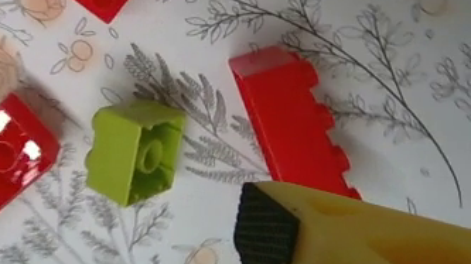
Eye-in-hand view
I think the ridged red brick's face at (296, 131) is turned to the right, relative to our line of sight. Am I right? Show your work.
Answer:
Normal (right, down, forward): (0.13, 0.30, -0.94)
Result: yes
